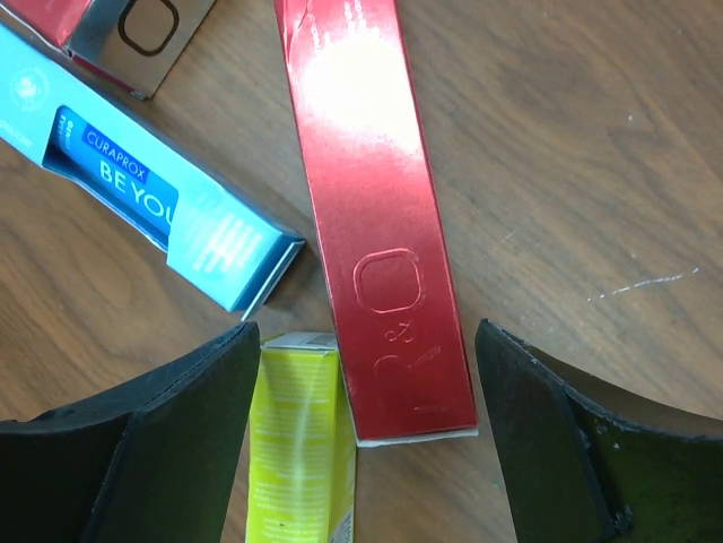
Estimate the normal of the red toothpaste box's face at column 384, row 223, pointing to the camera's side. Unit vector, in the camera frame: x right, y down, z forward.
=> x=-0.17, y=0.04, z=-0.98
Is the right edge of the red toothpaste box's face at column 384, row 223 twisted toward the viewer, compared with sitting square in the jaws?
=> Yes.
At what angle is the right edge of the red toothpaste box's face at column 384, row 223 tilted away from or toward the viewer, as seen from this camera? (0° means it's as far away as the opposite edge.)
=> Toward by 7 degrees.
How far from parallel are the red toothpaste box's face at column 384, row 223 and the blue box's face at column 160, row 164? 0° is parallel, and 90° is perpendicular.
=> 4 degrees.
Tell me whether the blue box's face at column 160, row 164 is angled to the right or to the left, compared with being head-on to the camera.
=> Left.
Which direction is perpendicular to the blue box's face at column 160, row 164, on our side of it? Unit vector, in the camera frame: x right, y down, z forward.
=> x=-0.12, y=0.01, z=-0.99
